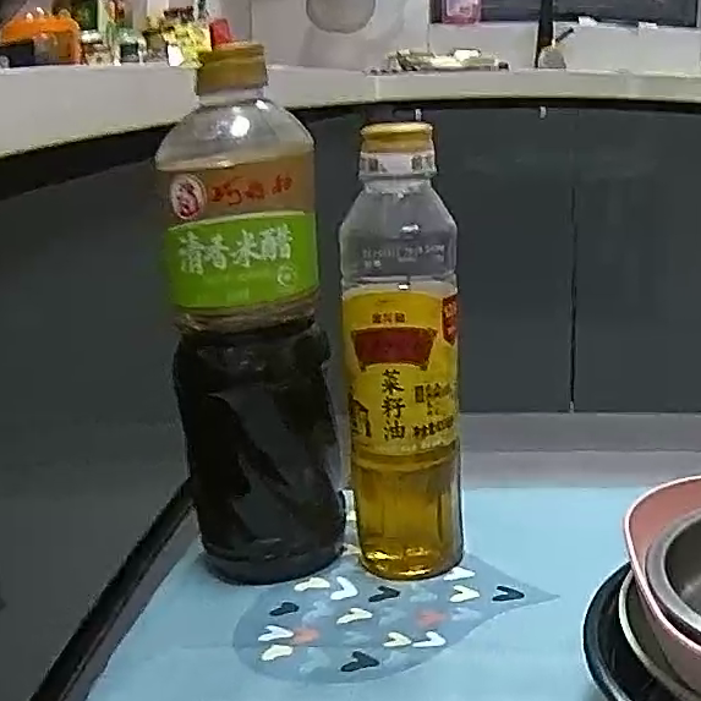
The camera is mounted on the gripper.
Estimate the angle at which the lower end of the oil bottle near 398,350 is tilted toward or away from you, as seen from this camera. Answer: Away by 14 deg
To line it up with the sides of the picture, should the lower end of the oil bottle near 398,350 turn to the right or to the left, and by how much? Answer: Turn it left by 3 deg
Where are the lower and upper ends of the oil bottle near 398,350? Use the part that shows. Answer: 414,578 and 392,123
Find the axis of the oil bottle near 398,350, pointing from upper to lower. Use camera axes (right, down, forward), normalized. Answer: (0.08, 0.97, 0.22)
